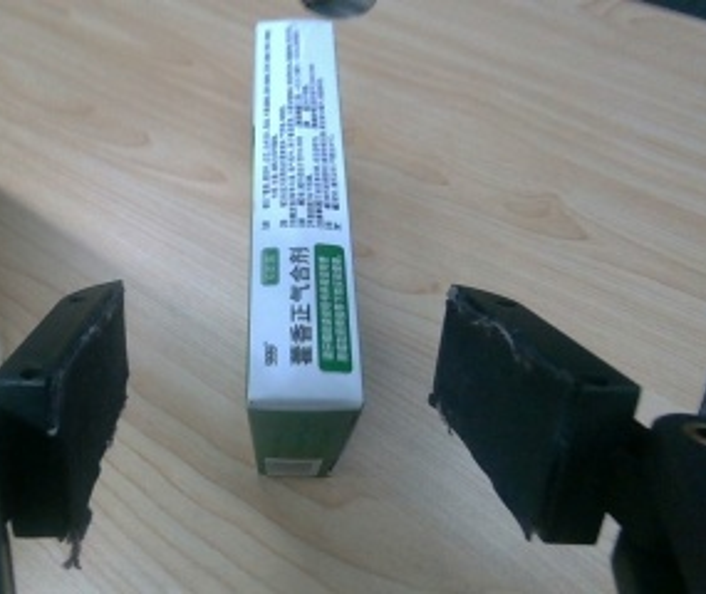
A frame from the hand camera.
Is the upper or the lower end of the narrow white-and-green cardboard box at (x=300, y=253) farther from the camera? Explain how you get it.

Ends: upper (x=295, y=18); lower (x=305, y=476)
Axis, lower to upper (right, down, forward): x=-0.06, y=-0.89, z=0.45
Result: upper

